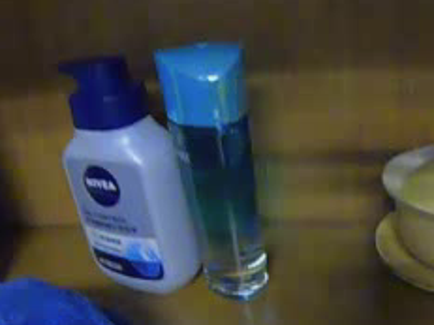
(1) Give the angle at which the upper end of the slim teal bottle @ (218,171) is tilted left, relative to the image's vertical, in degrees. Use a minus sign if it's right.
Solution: 11
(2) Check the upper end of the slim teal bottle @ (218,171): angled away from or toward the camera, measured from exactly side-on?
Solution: Toward.
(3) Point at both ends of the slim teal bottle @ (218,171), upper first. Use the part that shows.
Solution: (194,44) and (245,298)
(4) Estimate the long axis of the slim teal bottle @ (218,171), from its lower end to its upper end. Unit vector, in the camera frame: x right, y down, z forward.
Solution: (-0.16, -0.88, -0.44)
